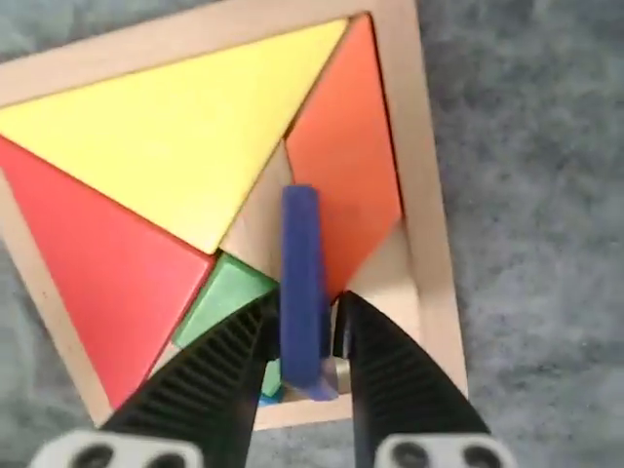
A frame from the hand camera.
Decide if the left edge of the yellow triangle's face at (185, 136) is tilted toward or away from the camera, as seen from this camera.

Away.

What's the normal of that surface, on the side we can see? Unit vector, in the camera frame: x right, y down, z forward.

[-0.13, 0.31, -0.94]

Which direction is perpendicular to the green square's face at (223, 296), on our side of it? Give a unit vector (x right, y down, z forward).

[-0.05, 0.36, -0.93]

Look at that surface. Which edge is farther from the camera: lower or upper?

Lower.

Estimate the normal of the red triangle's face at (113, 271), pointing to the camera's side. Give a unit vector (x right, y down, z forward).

[-0.15, 0.36, -0.92]

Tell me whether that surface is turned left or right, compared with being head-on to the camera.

Left.

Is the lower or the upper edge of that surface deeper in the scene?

Lower.

